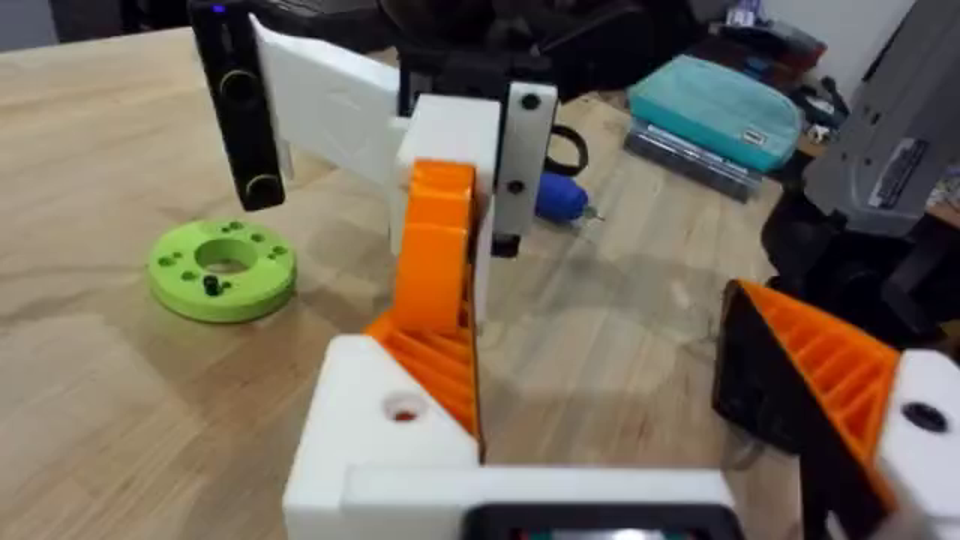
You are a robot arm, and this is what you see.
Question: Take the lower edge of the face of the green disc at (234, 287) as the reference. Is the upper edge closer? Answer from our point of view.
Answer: nope

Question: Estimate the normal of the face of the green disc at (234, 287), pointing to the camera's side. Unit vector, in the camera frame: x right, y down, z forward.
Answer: (0.28, -0.75, -0.60)

